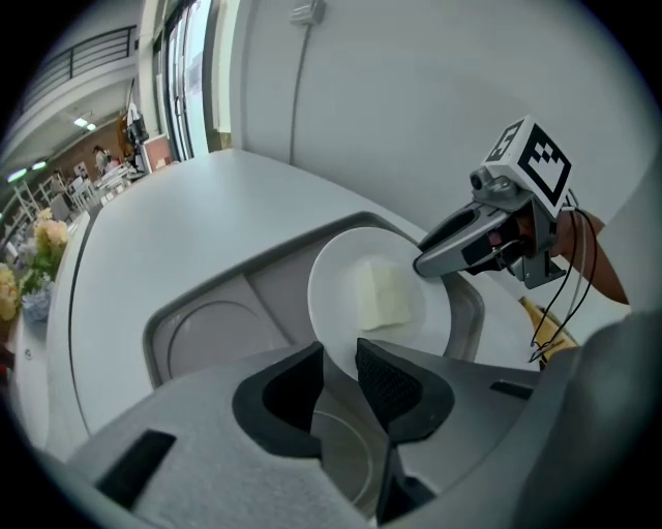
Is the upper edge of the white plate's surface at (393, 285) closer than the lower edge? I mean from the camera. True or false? false
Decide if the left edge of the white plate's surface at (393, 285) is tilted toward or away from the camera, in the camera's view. toward the camera
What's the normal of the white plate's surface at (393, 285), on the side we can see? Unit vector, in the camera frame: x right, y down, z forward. [0.28, -0.44, -0.85]
